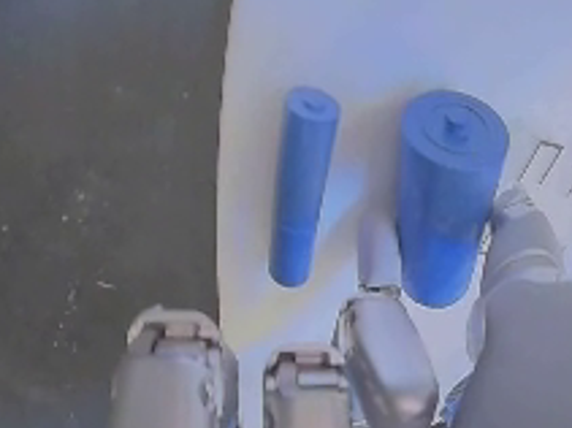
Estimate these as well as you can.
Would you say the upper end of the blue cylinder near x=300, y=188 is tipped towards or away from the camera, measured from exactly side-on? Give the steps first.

Ends: upper x=315, y=89; lower x=290, y=286
Axis, lower to upper (right, down, forward): [0.09, -0.77, -0.63]
Result: towards

